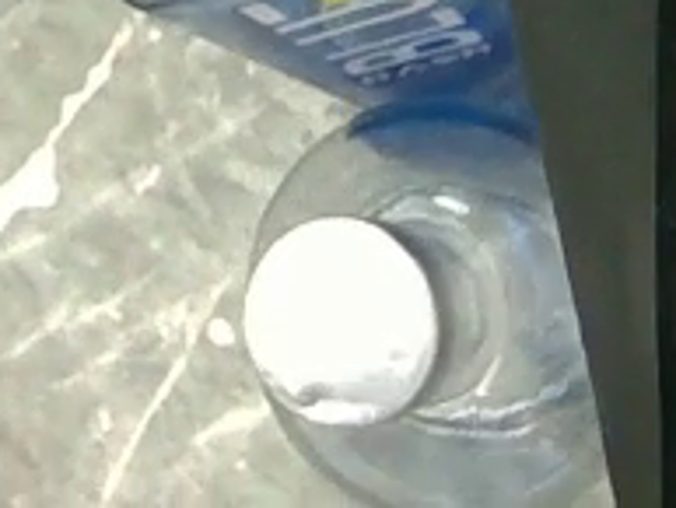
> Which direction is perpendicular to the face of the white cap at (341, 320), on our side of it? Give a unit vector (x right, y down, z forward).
x=-0.28, y=-0.01, z=-0.96
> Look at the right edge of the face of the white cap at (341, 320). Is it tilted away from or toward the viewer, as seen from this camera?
Toward
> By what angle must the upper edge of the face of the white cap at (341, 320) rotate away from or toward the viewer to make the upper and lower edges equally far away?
Turn it 2 degrees away from the viewer
